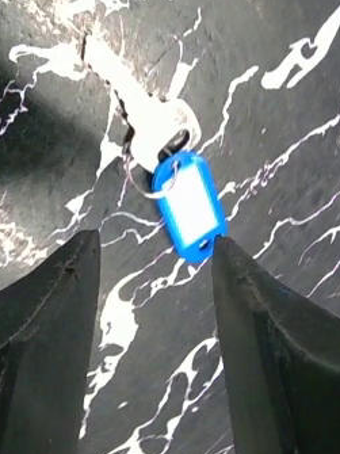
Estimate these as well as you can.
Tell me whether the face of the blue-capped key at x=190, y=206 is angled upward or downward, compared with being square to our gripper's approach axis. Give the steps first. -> Normal (right, down, forward): [0.45, 0.47, -0.76]
Fingers: [-0.01, -0.82, 0.58]
Result: Upward
